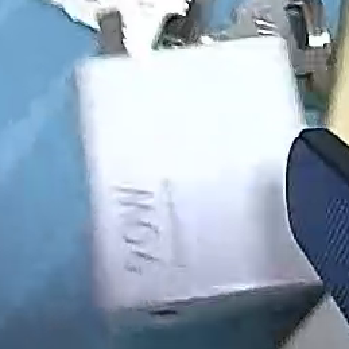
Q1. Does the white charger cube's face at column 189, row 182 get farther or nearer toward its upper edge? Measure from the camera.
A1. Farther.

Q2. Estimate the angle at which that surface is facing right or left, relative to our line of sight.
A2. 2° right.

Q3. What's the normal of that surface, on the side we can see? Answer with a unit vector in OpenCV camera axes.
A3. [0.02, -0.38, -0.92]

